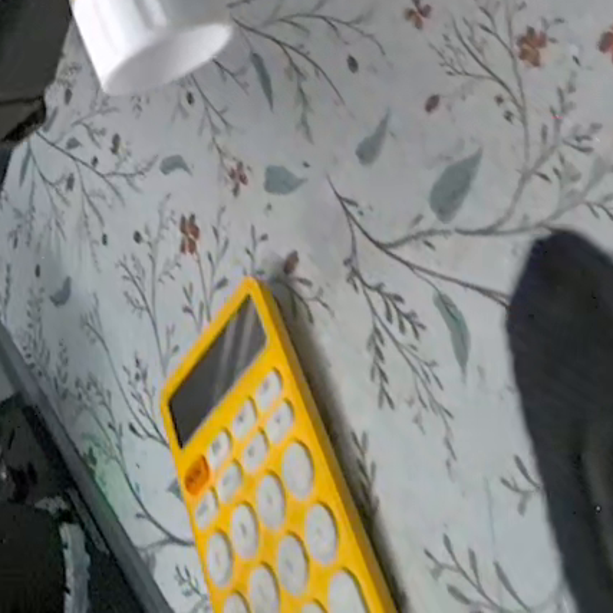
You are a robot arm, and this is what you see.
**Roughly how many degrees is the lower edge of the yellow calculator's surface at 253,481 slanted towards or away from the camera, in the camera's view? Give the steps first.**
Normal (right, down, forward): [-0.75, -0.07, -0.66]
Result: towards the camera by 1 degree

